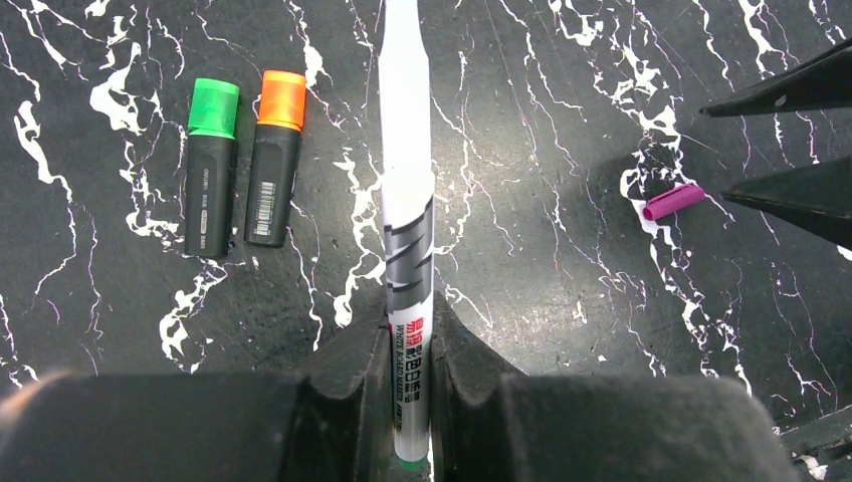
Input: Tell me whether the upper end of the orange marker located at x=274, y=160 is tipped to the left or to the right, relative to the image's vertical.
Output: Right.
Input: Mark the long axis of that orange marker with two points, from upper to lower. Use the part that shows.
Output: x=288, y=72 and x=261, y=245
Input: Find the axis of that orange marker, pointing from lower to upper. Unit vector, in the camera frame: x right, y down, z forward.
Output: [0.16, -0.99, 0.00]
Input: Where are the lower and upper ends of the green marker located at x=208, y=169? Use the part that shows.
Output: x=206, y=256 and x=210, y=79
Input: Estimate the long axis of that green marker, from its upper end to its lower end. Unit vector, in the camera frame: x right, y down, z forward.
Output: [-0.04, 1.00, 0.04]
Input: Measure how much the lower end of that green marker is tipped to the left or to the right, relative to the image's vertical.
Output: Left by 1 degree.
